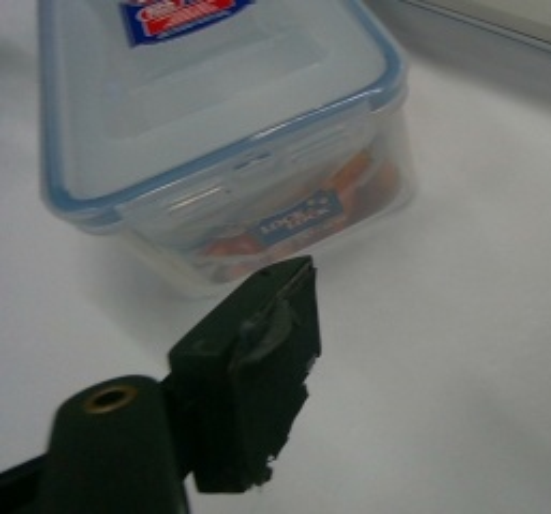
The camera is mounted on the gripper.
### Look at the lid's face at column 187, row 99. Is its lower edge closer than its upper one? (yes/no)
Yes

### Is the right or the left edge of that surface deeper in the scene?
Left

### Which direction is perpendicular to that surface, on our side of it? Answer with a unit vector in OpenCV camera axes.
x=-0.36, y=-0.49, z=-0.79

